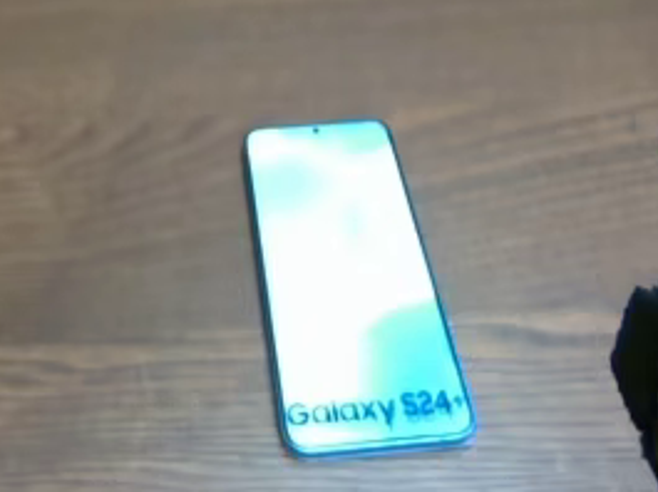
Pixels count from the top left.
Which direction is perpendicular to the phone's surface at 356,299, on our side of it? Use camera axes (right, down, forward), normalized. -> [0.08, -0.52, -0.85]
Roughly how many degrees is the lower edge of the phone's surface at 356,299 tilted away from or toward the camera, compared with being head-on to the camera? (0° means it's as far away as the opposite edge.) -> toward the camera by 28°
